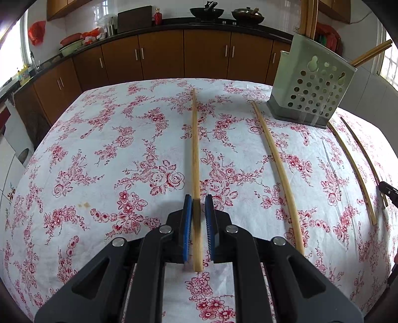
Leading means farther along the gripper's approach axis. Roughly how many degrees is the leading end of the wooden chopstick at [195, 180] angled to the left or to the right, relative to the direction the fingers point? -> 2 degrees left
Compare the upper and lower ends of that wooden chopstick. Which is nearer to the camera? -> lower
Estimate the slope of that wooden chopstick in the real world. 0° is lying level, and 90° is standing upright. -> 2 degrees
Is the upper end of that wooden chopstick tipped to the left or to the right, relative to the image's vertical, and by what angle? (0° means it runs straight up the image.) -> 1 degree left
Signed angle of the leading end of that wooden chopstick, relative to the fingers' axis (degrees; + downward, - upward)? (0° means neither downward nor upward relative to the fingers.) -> -35
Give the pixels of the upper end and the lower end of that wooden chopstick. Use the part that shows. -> [194, 88] and [198, 271]
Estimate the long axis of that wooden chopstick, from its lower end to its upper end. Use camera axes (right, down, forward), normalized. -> [-0.03, -0.77, 0.64]
